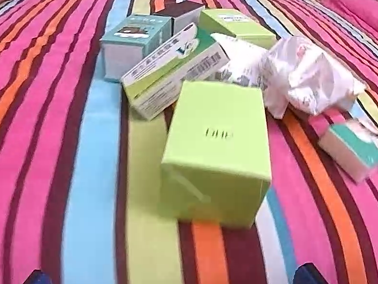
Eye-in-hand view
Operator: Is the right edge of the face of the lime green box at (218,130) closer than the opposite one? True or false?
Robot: False.
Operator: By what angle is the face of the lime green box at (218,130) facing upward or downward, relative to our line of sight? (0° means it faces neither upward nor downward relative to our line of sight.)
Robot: 49 deg up.
